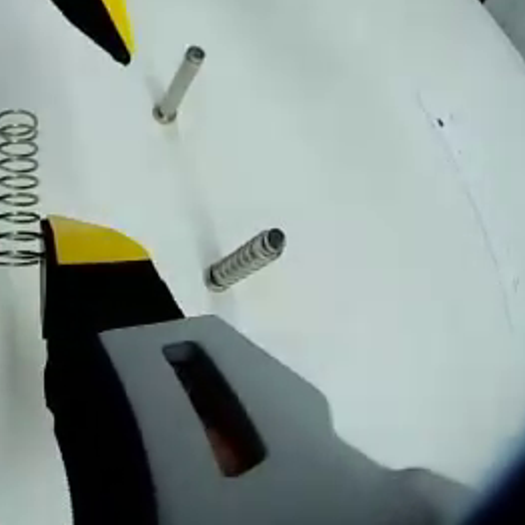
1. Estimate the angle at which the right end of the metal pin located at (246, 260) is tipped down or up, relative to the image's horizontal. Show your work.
Ends: right (284, 235); left (207, 283)
Result: 32 degrees up
